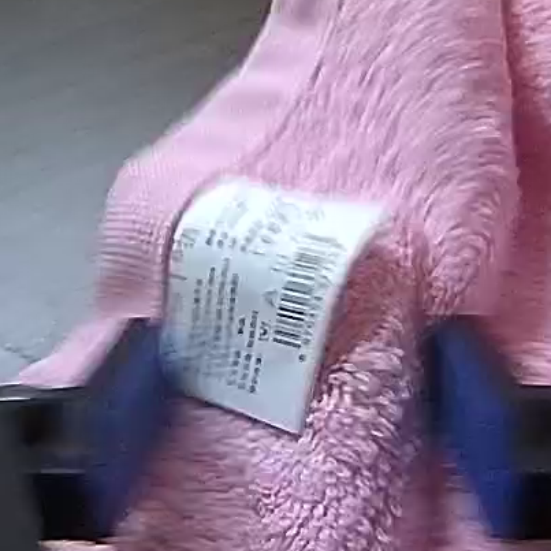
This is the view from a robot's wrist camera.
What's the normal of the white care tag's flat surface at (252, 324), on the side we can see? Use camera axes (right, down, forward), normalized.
(-0.31, 0.07, -0.95)
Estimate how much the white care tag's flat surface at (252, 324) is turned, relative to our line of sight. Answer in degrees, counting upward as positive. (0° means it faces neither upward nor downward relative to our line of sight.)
-7
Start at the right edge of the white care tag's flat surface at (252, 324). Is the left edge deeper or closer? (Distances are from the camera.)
deeper
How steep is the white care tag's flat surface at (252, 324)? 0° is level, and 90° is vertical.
47°
